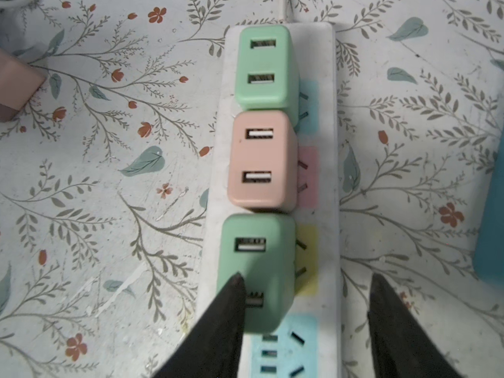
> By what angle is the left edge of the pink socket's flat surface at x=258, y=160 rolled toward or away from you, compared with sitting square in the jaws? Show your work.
Normal (right, down, forward): [-0.28, -0.13, -0.95]
Line between the fingertips: [0.98, 0.01, -0.20]
Result: 5 degrees away
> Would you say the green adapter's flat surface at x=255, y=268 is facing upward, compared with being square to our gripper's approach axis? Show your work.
Normal (right, down, forward): [-0.25, -0.11, -0.96]
Fingers: [0.16, -0.60, 0.79]
Result: yes
